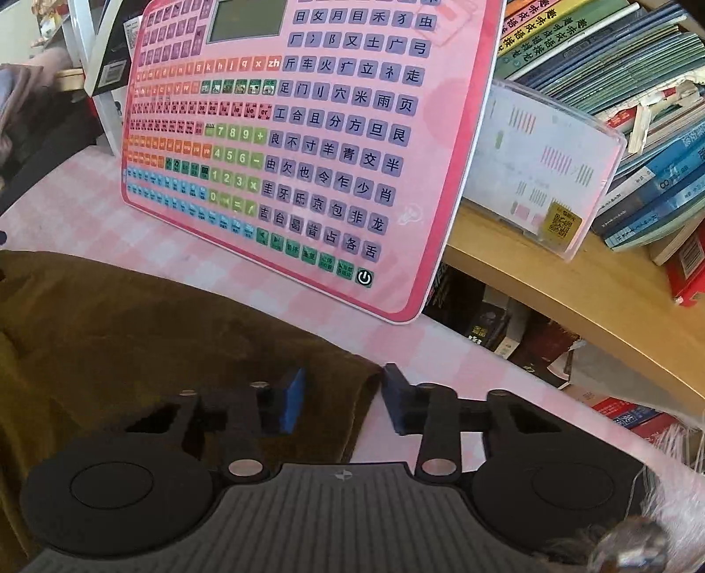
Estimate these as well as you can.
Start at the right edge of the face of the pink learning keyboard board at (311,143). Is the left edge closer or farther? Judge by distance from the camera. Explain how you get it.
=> Normal (right, down, forward): x=-0.43, y=0.33, z=-0.84
Result: farther
